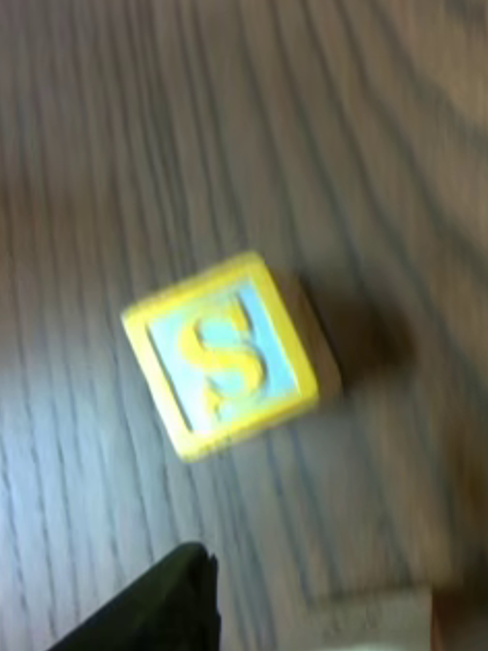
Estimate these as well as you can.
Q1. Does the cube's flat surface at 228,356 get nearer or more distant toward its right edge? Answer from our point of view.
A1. nearer

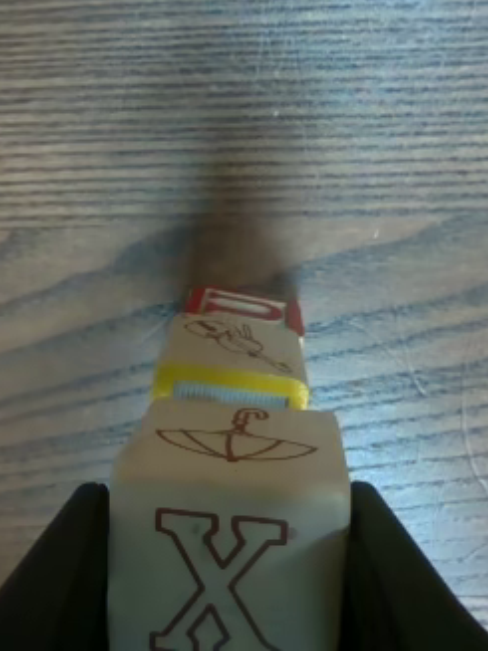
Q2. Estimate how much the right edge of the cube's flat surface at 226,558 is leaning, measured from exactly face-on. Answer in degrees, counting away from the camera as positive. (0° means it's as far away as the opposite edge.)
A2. -2

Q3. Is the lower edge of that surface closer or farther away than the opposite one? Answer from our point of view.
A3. farther away

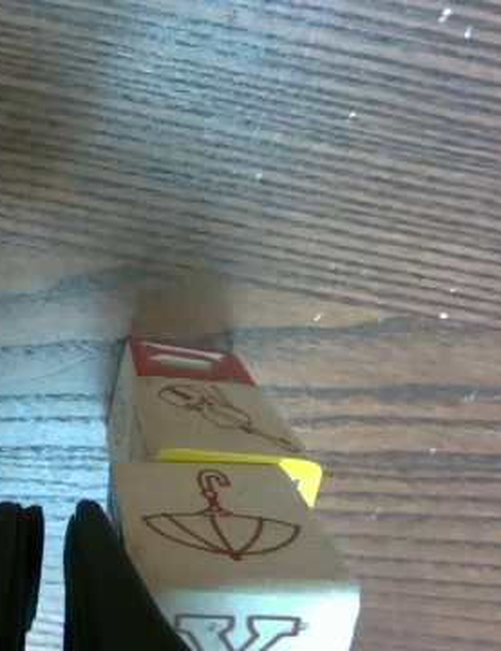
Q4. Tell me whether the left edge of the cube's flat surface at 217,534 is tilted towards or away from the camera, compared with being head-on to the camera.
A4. towards

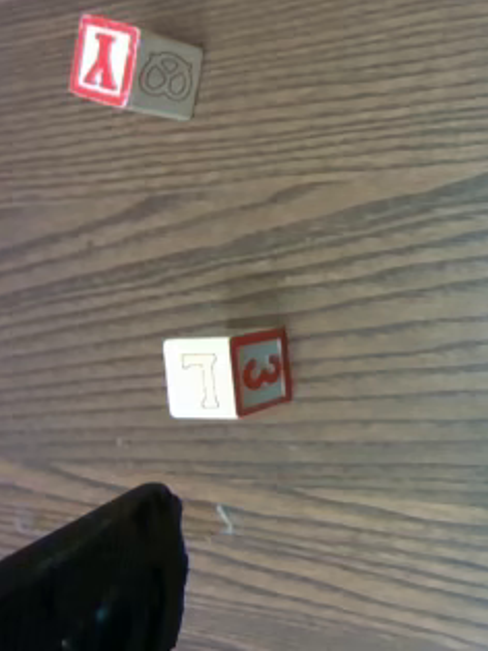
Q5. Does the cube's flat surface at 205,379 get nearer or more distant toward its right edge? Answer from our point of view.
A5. nearer

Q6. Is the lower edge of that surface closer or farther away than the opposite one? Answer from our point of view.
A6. farther away

